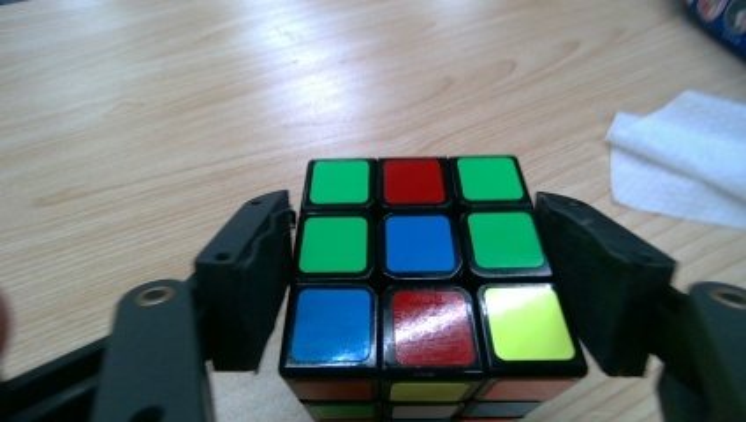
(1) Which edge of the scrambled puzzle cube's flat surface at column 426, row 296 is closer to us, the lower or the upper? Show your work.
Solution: Normal (right, down, forward): [0.04, -0.62, -0.79]
Result: Lower.
